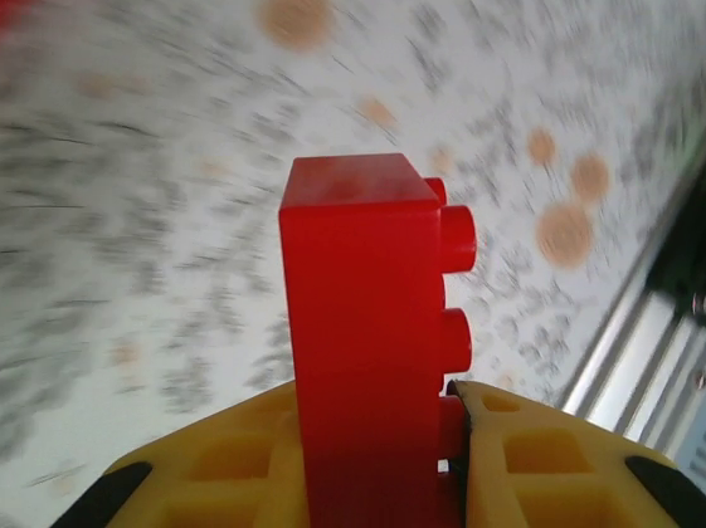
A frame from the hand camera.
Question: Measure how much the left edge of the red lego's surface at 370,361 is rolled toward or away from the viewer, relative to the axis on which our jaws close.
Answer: 8° toward

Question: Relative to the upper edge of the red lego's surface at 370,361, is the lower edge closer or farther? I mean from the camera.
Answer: Farther

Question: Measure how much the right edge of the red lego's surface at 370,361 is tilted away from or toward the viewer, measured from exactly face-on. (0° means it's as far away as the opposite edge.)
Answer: 8° away

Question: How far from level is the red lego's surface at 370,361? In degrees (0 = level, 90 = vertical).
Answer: 20°

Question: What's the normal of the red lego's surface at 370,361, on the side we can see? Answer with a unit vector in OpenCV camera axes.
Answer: (0.08, 0.35, -0.93)

